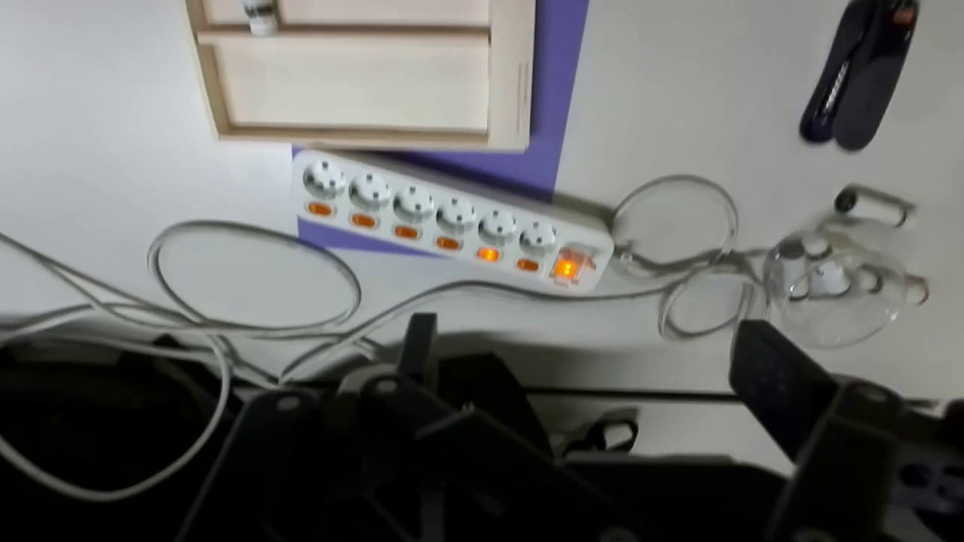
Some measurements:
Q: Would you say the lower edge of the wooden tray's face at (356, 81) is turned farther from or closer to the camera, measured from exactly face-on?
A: Farther
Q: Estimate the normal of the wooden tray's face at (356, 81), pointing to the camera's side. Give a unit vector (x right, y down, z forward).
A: [0.01, 0.51, -0.86]
